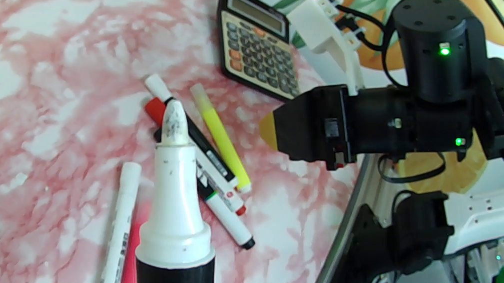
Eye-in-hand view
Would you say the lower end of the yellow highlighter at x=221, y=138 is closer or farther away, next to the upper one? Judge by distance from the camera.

Closer

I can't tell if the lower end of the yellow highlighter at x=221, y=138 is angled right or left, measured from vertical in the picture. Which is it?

Right

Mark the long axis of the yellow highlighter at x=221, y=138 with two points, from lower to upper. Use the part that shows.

x=248, y=192 and x=193, y=85

